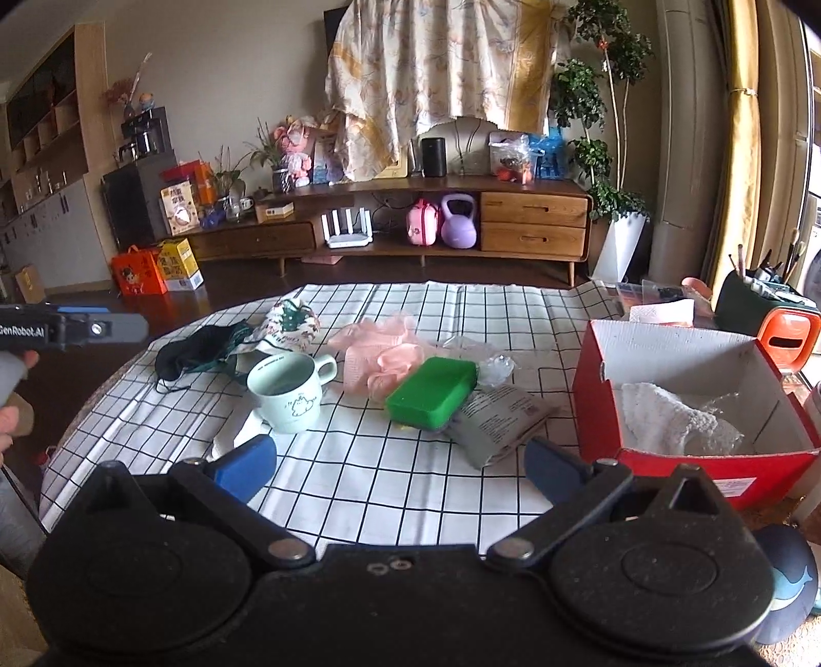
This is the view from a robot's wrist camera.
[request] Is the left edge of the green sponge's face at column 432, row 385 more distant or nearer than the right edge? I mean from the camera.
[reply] more distant
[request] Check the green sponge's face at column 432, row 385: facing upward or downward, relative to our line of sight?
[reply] upward
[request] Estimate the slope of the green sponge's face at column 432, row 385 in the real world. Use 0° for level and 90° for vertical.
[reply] 9 degrees
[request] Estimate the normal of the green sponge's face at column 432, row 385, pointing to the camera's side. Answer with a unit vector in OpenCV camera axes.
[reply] [-0.16, -0.89, -0.42]
